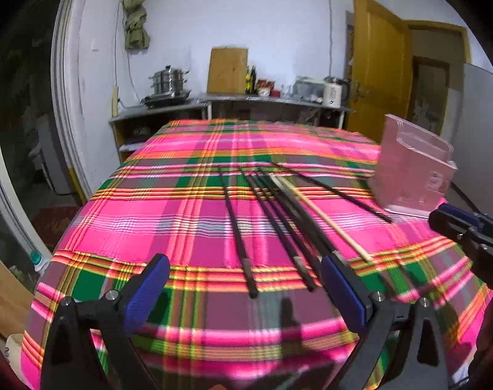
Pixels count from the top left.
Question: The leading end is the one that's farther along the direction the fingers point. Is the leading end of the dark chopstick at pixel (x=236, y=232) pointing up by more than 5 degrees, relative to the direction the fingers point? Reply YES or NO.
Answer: YES

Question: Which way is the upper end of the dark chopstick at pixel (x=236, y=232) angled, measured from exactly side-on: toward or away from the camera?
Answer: Away from the camera.

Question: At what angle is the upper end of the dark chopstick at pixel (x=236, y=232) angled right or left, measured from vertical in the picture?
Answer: 15 degrees left.

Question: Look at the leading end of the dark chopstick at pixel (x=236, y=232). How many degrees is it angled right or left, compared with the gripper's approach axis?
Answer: 13 degrees left.

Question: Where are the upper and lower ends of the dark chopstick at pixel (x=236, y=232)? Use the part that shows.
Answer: (x=219, y=167) and (x=255, y=298)

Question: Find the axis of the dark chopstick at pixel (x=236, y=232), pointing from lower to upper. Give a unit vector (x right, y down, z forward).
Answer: [-0.23, -0.57, 0.79]

